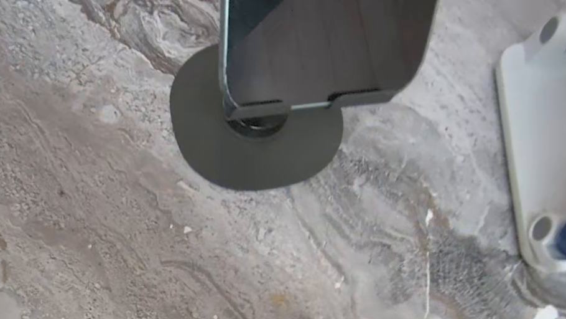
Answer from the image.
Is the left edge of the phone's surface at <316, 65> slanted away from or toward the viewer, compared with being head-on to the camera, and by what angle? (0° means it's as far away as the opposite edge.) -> toward by 23 degrees
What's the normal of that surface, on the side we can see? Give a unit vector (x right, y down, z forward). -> (0.34, 0.21, -0.92)
